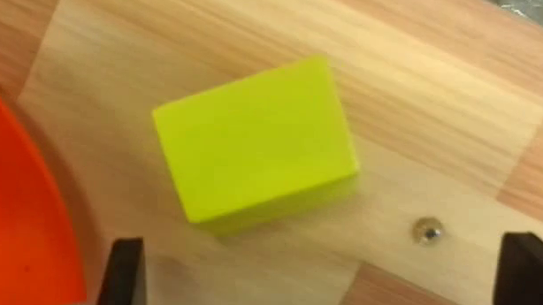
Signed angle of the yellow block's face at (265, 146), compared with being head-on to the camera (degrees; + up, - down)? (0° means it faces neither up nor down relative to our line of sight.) -2
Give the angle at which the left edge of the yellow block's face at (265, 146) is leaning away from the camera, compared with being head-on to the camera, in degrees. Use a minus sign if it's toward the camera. 2
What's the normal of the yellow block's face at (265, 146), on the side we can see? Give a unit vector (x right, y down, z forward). x=-0.02, y=0.04, z=-1.00
